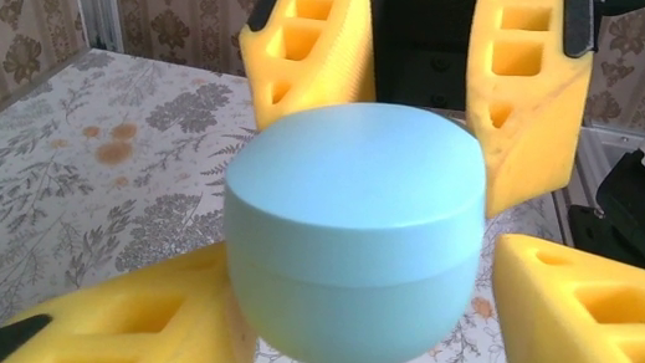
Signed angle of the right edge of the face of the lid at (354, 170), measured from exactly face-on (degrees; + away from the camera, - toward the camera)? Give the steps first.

Normal (right, down, forward): [0.00, -0.86, -0.52]
Result: 3

